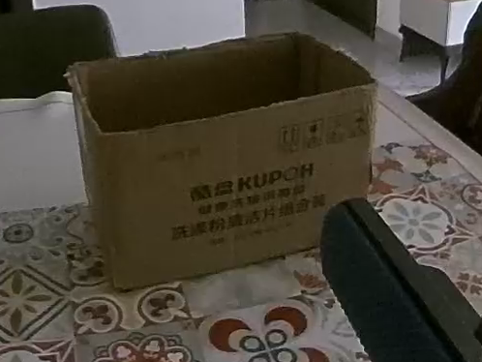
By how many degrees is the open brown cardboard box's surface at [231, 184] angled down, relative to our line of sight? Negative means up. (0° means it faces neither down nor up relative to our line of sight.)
34

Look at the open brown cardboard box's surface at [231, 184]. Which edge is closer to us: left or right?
Left

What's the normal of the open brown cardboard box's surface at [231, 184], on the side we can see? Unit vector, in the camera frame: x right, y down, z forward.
[0.35, 0.53, -0.78]

